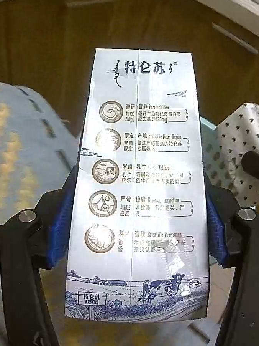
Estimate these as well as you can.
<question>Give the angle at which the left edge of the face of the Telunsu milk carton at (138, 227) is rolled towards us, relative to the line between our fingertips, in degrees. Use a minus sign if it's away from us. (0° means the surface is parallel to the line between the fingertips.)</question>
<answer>2</answer>
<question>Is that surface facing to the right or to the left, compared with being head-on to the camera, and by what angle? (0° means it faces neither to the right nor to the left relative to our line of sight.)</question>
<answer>3 degrees to the right</answer>
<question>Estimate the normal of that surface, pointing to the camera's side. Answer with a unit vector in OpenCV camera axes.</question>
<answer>x=0.02, y=-0.29, z=-0.96</answer>
